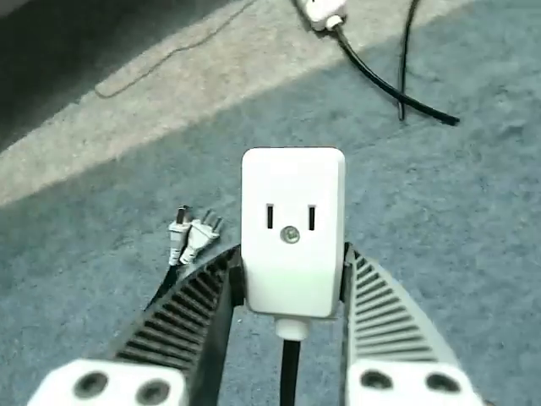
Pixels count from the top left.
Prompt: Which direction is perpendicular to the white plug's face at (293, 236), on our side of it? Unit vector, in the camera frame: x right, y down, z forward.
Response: [-0.22, -0.01, -0.98]

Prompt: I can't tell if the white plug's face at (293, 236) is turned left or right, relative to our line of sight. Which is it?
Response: left

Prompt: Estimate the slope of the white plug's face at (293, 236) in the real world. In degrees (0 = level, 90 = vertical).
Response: 5°

